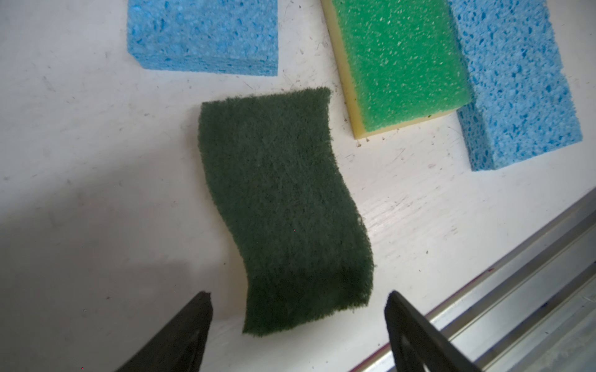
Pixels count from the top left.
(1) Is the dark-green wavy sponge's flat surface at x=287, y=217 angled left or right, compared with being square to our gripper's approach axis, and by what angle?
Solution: 9 degrees right.
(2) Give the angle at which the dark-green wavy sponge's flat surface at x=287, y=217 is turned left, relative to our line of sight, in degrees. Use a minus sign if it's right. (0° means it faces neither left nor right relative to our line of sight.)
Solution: -6
